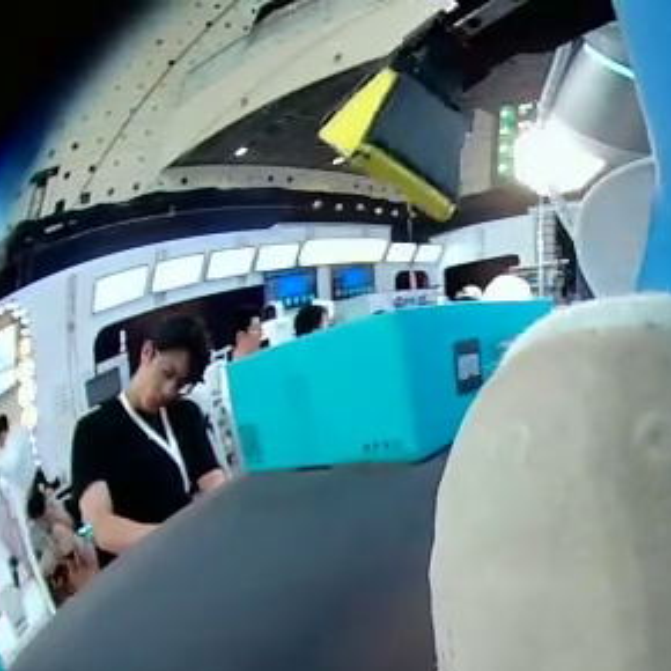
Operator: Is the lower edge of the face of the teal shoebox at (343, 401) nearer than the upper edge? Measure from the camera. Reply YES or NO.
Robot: NO
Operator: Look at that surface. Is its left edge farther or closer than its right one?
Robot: farther
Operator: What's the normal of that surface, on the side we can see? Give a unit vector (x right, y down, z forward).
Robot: x=-0.69, y=0.13, z=-0.71
